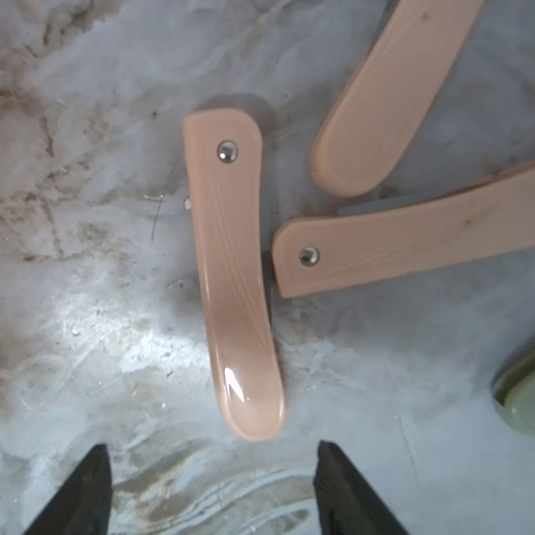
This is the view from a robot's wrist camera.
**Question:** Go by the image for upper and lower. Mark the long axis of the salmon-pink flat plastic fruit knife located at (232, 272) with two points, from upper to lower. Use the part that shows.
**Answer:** (210, 110) and (254, 440)

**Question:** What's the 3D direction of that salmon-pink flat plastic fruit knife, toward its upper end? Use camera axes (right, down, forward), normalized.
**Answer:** (-0.11, -0.96, -0.27)

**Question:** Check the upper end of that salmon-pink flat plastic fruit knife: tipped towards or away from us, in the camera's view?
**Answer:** towards

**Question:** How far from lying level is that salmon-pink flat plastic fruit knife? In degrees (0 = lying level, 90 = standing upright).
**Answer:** 3 deg

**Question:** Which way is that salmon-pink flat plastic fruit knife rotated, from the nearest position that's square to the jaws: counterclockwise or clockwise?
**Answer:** CCW

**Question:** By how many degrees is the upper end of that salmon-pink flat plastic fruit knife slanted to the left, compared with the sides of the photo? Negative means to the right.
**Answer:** 7

